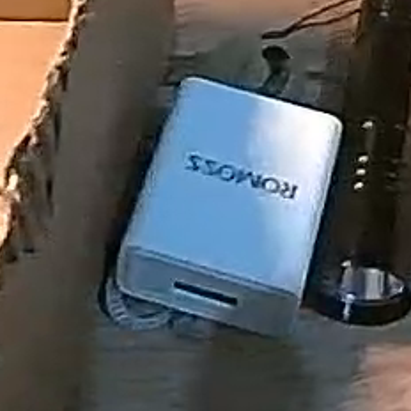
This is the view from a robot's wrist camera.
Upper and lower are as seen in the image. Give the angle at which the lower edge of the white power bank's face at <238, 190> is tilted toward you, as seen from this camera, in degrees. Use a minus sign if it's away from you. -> 28
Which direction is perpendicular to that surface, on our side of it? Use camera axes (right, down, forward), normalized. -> (0.09, -0.46, -0.88)
